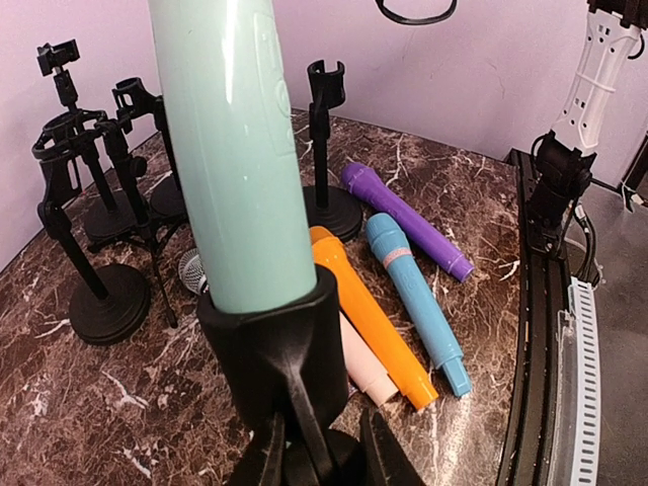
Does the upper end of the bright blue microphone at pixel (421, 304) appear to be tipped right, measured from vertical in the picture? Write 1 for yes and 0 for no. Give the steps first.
Ends: upper (374, 215); lower (464, 394)
Result: 0
